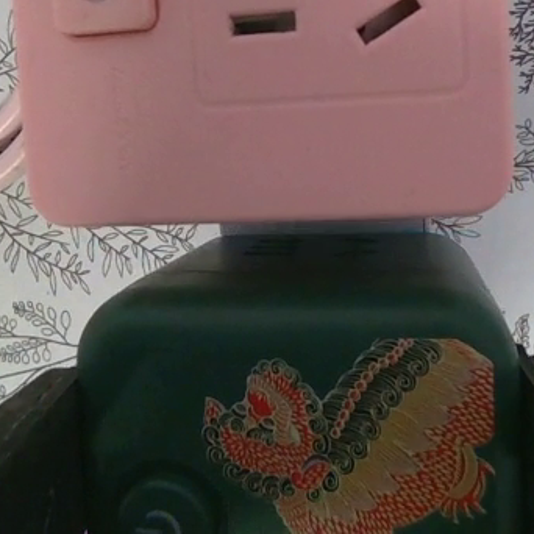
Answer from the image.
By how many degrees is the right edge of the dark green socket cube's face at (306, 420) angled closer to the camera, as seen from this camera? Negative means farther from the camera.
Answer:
7
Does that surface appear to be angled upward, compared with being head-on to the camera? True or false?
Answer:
false
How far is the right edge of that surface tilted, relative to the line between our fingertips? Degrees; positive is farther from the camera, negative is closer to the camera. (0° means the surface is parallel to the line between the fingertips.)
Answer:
-5
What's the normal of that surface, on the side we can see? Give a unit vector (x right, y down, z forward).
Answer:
x=-0.17, y=0.17, z=-0.97
